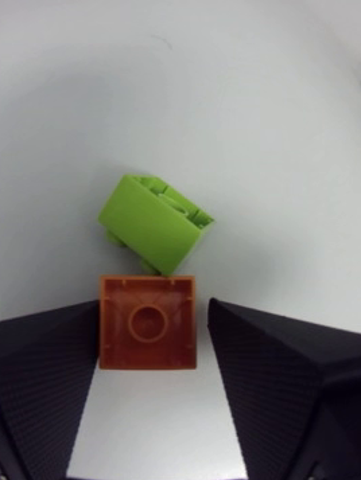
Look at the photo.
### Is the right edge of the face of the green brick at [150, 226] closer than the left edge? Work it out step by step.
Normal (right, down, forward): x=-0.23, y=0.17, z=-0.96
Result: yes

